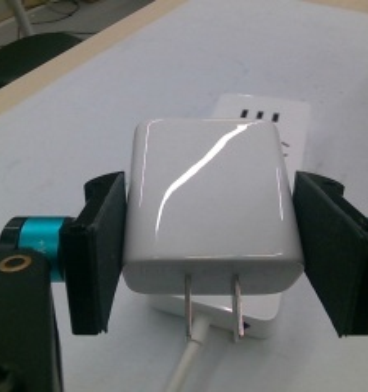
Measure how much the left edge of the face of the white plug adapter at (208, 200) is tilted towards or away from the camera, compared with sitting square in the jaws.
Away from the camera by 1°.

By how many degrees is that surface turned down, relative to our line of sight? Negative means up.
-34

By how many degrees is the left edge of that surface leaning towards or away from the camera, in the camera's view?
Towards the camera by 4°.

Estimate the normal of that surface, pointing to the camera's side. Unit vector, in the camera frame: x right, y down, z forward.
(0.00, -0.57, -0.82)

